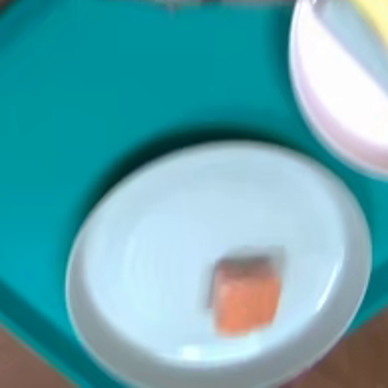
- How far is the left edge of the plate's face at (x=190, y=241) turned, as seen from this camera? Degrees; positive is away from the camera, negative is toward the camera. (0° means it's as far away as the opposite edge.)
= -11
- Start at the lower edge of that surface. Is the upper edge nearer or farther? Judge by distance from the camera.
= Nearer
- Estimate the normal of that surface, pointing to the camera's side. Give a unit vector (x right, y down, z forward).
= x=0.16, y=0.53, z=-0.83
